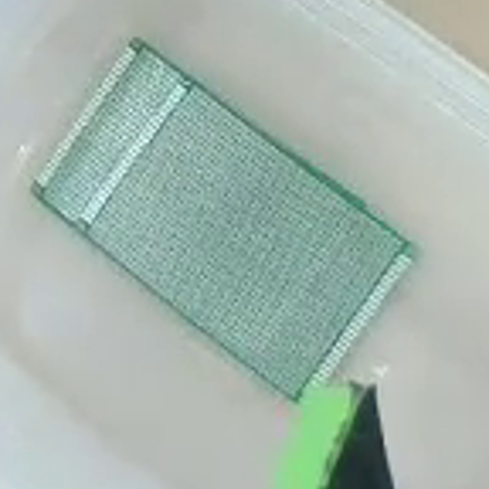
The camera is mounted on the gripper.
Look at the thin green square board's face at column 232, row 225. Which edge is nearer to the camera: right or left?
right
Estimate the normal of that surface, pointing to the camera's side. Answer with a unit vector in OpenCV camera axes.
x=-0.18, y=-0.04, z=-0.98
